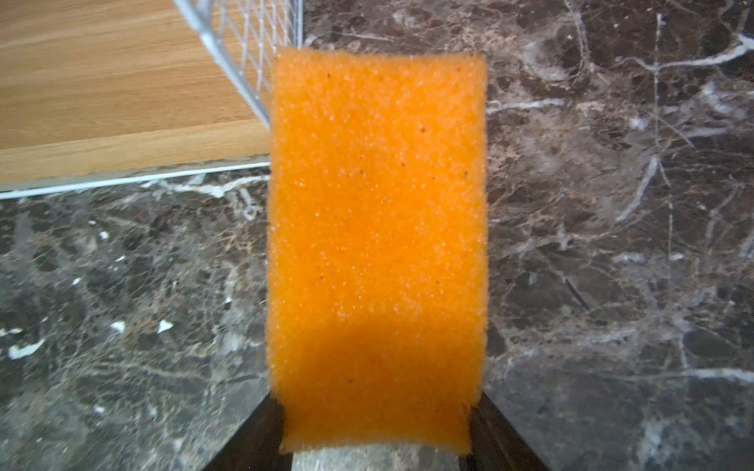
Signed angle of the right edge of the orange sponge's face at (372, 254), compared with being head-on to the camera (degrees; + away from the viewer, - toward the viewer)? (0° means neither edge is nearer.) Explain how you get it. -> Normal (right, down, forward): [-0.02, -0.11, -0.99]
Result: -2
